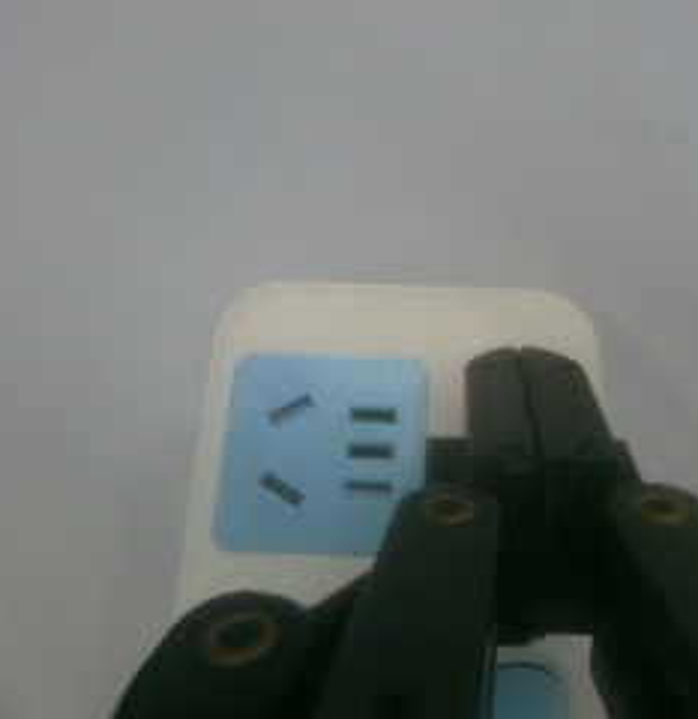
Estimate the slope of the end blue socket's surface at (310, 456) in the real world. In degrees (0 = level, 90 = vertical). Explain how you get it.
Normal (right, down, forward): (-0.11, -0.34, -0.93)
Up: (-0.11, -0.32, -0.94)
Result: 2°
